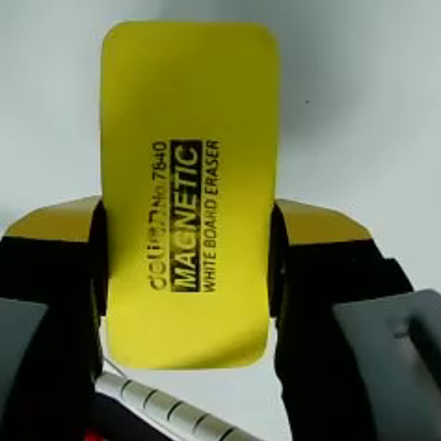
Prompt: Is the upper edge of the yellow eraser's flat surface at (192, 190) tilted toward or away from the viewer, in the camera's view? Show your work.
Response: Normal (right, down, forward): (0.09, 0.27, -0.96)
Result: toward

